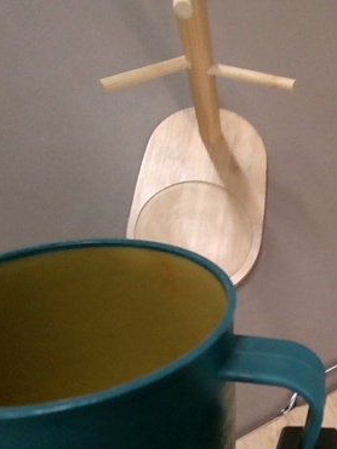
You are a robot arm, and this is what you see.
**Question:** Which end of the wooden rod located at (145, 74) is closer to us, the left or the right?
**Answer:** left

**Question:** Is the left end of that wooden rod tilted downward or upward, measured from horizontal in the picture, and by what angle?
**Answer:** 16° down

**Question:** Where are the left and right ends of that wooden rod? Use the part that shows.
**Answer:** (102, 86) and (187, 61)

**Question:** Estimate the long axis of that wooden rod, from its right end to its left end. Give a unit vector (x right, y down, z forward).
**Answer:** [-0.81, 0.45, -0.37]

